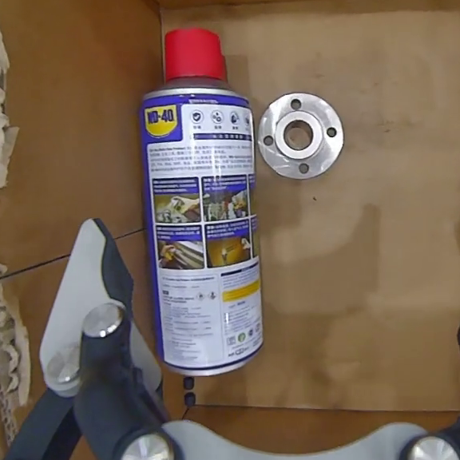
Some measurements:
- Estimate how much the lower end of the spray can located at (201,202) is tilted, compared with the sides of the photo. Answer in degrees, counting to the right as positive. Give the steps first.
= Ends: lower (217,373); upper (185,27)
Result: 5
